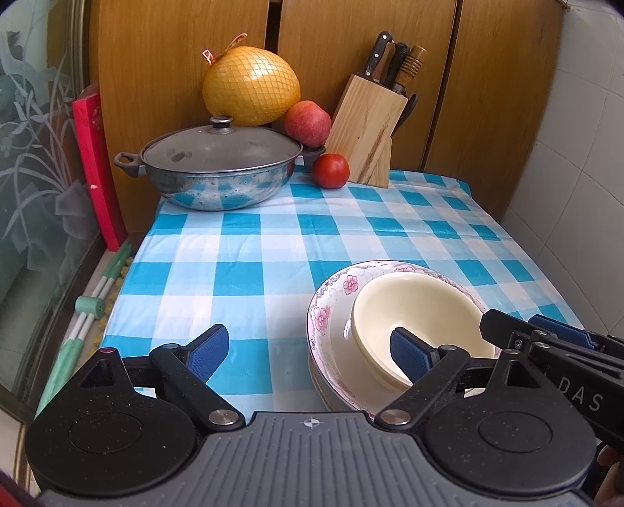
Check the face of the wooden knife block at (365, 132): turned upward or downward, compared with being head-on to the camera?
down
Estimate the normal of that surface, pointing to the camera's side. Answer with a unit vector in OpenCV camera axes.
x=-0.06, y=0.60, z=-0.80
